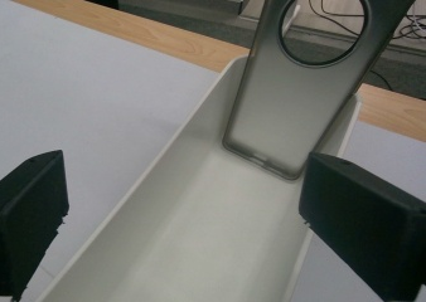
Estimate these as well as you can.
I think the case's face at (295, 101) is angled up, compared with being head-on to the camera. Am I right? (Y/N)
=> N
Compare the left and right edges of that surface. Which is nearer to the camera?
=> Right.
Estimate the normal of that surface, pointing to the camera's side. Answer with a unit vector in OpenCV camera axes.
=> x=-0.46, y=0.53, z=-0.72
